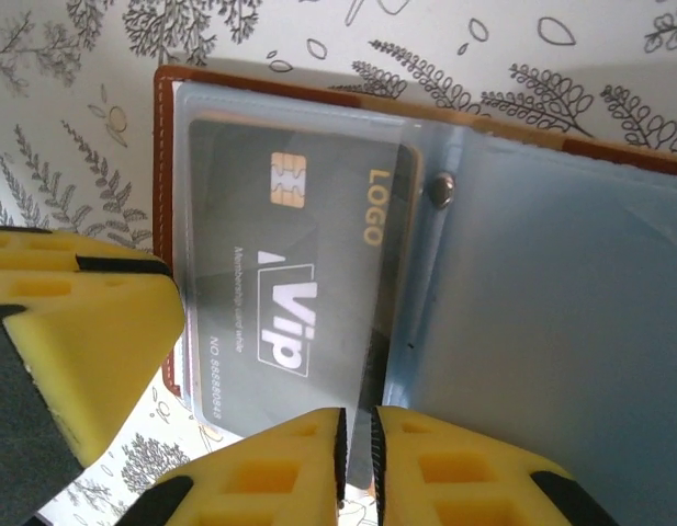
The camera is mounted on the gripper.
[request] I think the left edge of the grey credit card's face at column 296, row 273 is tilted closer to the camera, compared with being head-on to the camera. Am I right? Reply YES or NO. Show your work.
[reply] Normal (right, down, forward): (-0.46, 0.26, -0.85)
Result: NO
